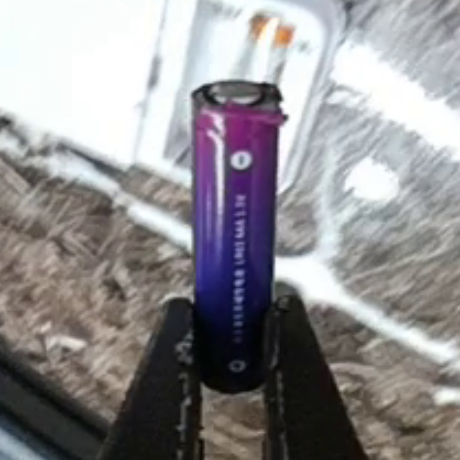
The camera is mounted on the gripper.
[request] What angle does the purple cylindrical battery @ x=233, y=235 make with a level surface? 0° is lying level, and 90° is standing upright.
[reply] 4 degrees
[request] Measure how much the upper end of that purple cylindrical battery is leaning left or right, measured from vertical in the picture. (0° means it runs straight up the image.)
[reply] 3 degrees right
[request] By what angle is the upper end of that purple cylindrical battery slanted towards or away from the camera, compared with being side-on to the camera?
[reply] 35 degrees towards
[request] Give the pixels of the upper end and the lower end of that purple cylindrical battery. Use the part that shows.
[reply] x=240, y=80 and x=226, y=390
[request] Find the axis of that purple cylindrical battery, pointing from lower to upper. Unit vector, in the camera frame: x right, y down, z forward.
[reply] [0.04, -0.84, -0.55]
